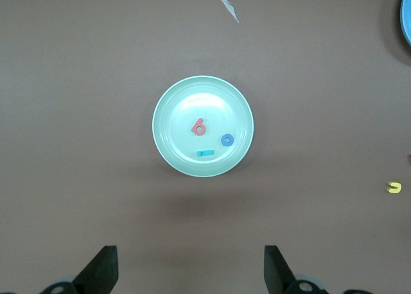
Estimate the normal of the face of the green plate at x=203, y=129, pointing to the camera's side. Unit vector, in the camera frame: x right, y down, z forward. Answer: [0.00, 0.12, -0.99]
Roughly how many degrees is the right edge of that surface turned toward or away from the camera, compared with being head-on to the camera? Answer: 0 degrees
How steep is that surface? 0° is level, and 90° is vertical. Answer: 1 degree
